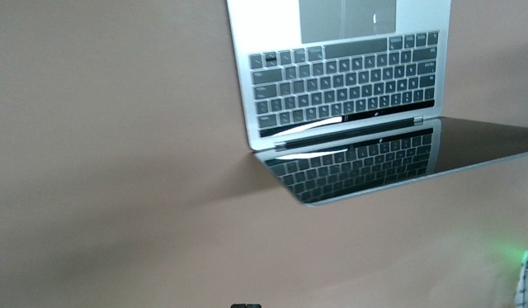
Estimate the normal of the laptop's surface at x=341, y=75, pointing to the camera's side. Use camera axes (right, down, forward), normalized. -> [0.24, 0.22, -0.95]
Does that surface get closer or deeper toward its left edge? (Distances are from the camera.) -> closer
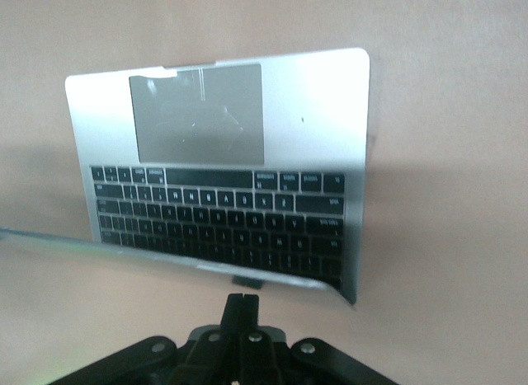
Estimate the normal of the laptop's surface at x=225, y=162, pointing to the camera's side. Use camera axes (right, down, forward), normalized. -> [-0.35, 0.22, -0.91]
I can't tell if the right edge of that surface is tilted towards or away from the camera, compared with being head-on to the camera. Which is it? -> towards
